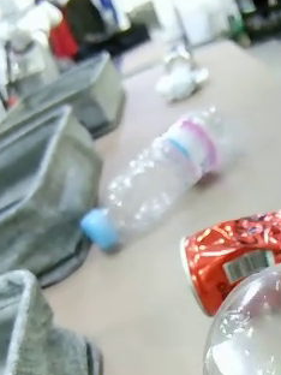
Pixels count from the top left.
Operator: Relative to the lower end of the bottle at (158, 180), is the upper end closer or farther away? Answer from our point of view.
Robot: Farther away.
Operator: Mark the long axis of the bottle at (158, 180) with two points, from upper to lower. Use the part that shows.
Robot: (221, 118) and (97, 244)
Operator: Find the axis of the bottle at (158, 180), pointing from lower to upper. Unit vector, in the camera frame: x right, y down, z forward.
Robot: x=0.69, y=-0.70, z=0.19
